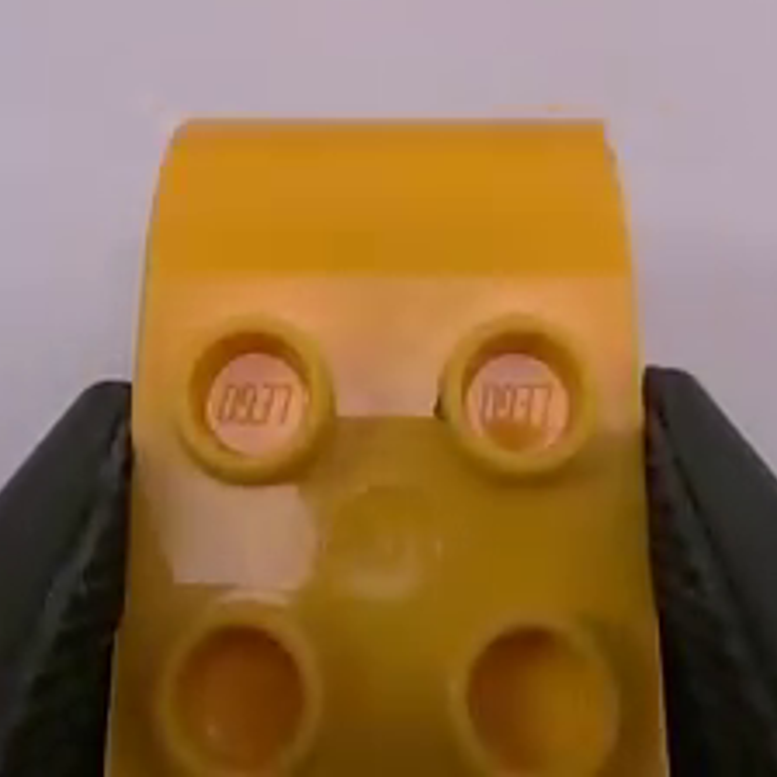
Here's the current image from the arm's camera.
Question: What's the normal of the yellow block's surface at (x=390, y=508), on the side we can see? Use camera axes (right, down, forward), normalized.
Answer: x=0.01, y=-0.08, z=-1.00

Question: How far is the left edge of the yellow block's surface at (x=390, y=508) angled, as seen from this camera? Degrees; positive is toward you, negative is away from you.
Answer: 1

